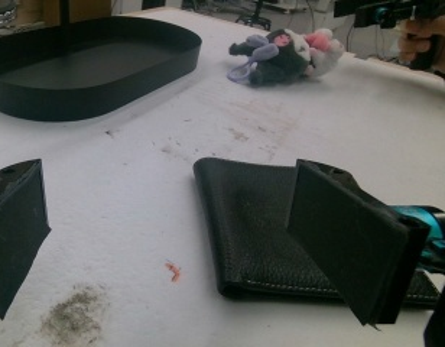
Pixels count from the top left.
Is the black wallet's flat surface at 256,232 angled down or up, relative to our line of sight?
up
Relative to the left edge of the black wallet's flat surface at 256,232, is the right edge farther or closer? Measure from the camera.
farther
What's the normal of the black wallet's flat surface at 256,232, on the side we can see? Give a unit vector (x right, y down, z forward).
(0.29, -0.77, -0.58)
